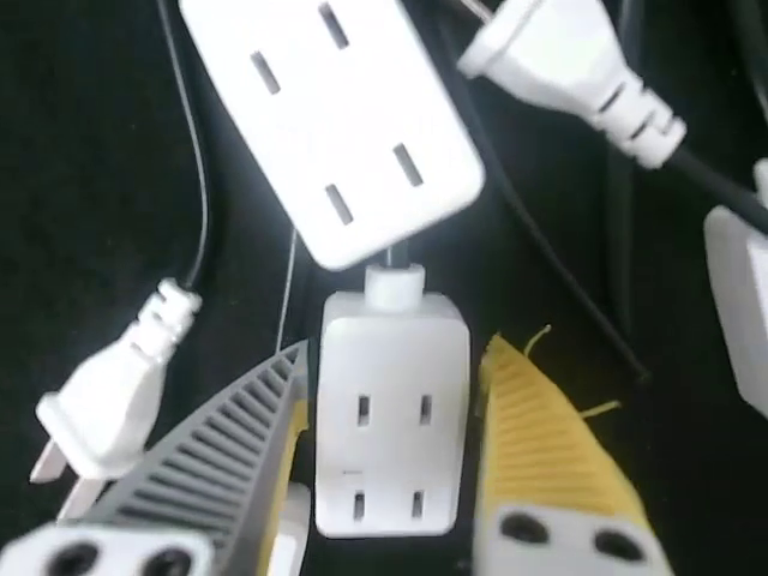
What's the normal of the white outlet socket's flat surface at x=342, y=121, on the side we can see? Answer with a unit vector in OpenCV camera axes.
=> x=-0.04, y=0.33, z=-0.94
